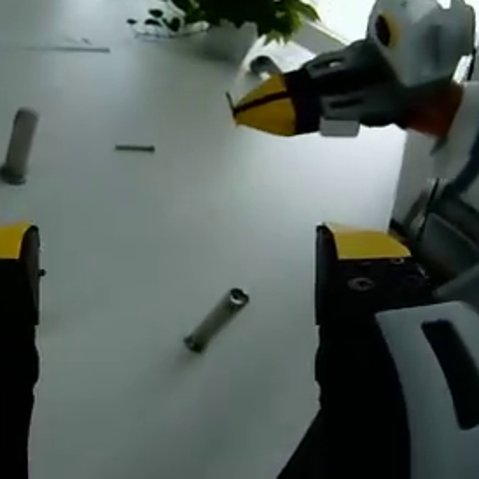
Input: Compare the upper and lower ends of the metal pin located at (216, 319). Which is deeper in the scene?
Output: The lower end
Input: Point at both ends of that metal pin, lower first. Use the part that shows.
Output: (188, 347) and (243, 290)
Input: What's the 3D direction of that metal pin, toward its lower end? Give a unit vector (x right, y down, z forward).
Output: x=-0.46, y=0.67, z=0.58
